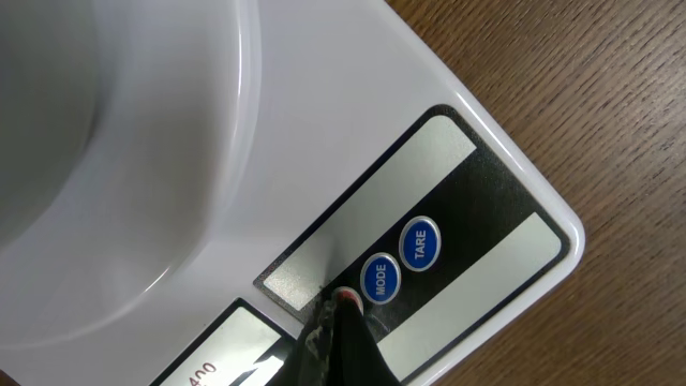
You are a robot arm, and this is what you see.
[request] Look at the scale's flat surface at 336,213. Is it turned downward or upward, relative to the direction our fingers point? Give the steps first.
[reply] Normal (right, down, forward): [0.00, 0.25, -0.97]
Fingers: [0.00, -0.44, 0.90]
Result: Up.
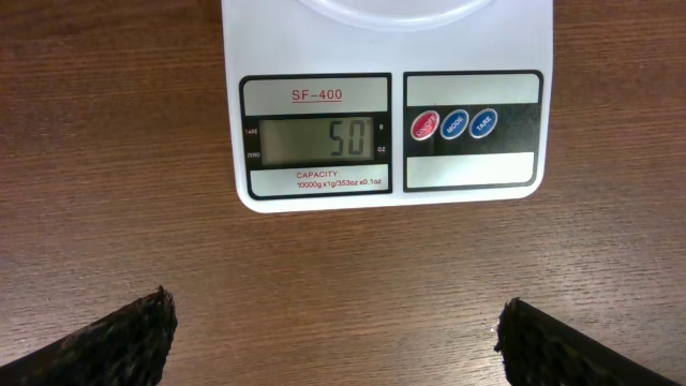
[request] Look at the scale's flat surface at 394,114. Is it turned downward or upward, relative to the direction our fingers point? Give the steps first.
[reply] Normal (right, down, forward): [0.10, 0.18, -0.98]
Fingers: [0.00, -0.44, 0.90]
Result: Up.
